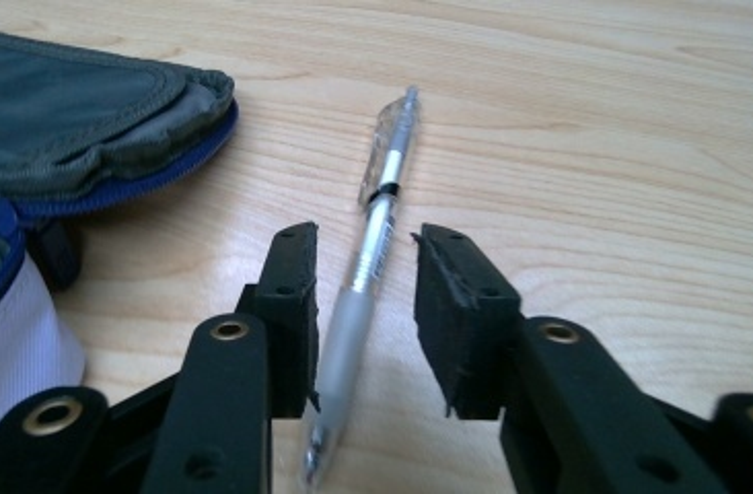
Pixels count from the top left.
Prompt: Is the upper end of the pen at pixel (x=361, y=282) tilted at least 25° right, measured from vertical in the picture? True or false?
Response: False.

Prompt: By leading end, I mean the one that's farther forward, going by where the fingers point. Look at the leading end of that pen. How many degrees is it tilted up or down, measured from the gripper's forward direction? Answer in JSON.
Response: {"direction": "up", "degrees": 43}

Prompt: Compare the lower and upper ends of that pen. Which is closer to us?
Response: Lower.

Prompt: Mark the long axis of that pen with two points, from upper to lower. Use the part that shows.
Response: (x=408, y=86) and (x=311, y=489)

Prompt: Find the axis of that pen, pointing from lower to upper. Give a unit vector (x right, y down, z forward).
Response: x=0.20, y=-0.85, z=0.50

